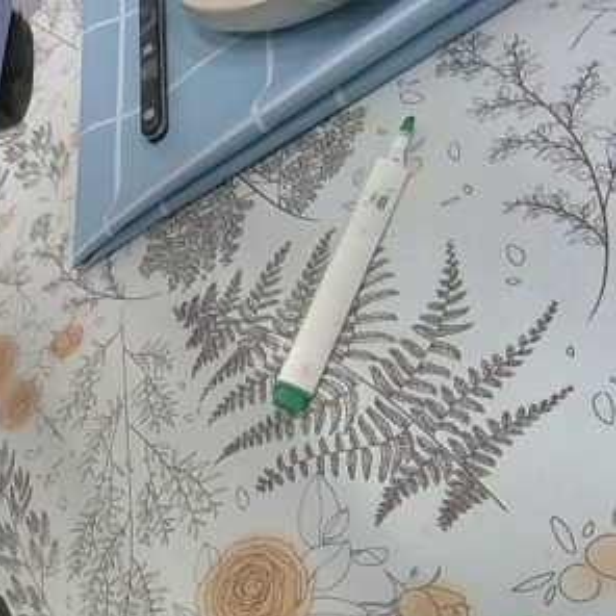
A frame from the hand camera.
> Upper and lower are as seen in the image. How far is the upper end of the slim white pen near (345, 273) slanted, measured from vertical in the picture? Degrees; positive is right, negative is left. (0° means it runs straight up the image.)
24
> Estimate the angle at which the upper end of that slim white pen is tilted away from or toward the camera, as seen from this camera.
27° away.
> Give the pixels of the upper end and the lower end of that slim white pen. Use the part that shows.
(413, 118) and (285, 410)
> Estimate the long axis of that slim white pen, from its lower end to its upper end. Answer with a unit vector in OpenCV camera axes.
x=0.33, y=-0.85, z=0.40
